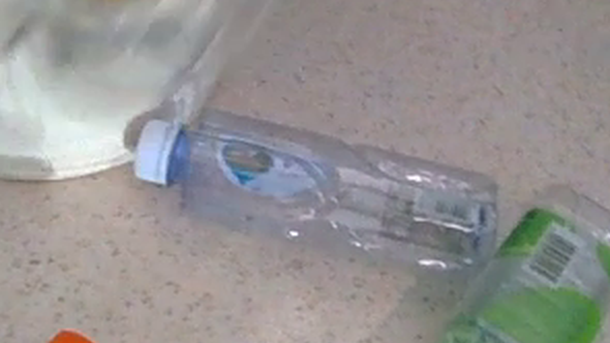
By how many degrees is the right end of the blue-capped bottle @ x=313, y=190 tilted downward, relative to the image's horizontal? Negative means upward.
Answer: 14
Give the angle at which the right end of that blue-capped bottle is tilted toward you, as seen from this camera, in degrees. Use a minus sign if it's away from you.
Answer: 6
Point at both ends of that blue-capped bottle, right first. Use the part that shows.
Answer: x=494, y=236 and x=137, y=146
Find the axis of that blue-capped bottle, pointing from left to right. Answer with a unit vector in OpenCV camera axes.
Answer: [0.97, 0.24, -0.11]
